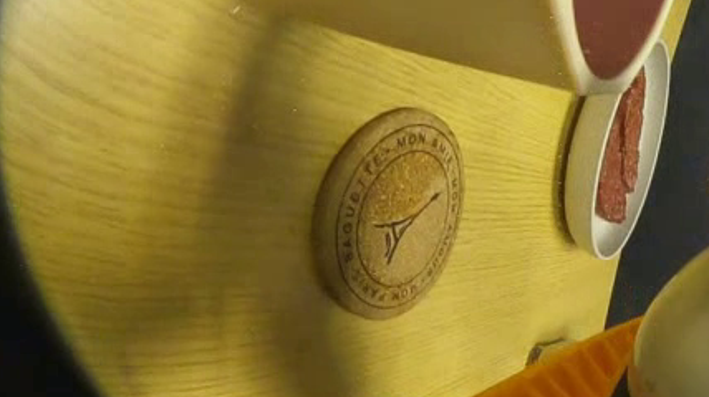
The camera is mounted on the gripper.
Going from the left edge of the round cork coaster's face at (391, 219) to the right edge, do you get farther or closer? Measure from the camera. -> Farther
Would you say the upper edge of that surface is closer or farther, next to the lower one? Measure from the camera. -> Closer
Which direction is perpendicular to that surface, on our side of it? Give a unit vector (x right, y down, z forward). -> [0.72, 0.24, -0.65]
